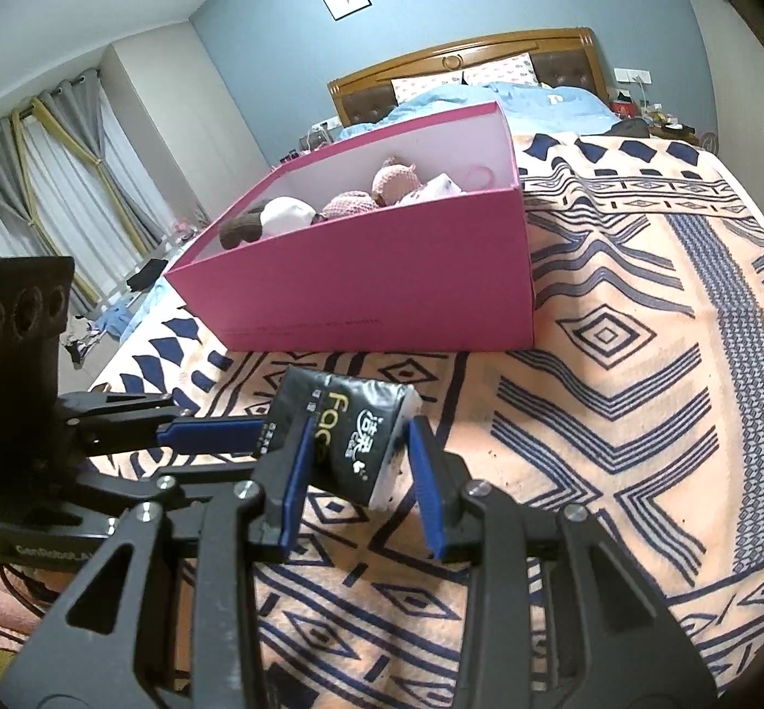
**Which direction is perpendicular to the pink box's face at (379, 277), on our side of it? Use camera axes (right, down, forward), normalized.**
(-0.28, 0.78, -0.56)

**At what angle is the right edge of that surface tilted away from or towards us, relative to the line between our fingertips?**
Towards us by 19°

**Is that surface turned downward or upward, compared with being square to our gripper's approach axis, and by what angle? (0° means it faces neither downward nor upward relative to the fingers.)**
Downward by 38°

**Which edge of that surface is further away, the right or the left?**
The left edge

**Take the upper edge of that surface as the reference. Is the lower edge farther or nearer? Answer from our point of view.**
Farther

